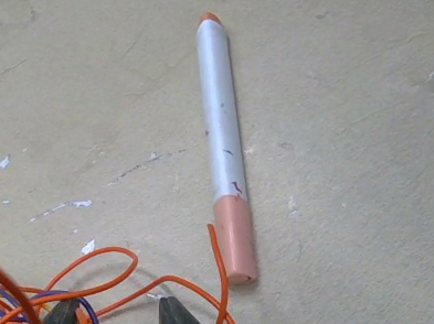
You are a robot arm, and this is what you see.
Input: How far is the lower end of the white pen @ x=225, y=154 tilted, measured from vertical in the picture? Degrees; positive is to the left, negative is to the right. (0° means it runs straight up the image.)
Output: -7
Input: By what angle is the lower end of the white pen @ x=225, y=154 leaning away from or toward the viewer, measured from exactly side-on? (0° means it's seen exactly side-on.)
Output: Toward by 37 deg.
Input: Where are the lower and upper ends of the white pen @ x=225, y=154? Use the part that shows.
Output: x=241, y=283 and x=207, y=13
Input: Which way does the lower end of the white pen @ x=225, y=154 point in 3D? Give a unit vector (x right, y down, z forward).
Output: x=0.11, y=0.83, z=-0.55
